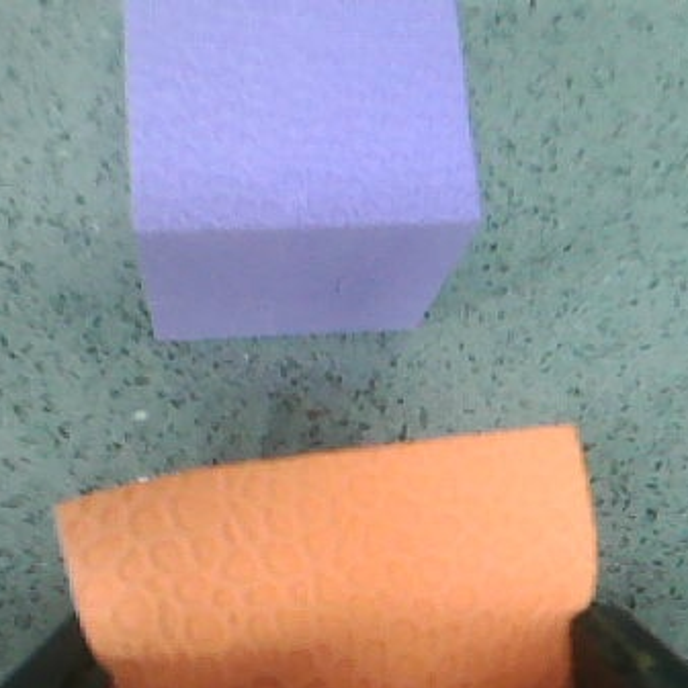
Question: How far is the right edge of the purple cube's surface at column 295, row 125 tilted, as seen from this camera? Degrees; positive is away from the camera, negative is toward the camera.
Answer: 4

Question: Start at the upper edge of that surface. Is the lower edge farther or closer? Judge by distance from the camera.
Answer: Closer.

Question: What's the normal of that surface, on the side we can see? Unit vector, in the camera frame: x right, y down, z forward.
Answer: [0.11, -0.35, -0.93]

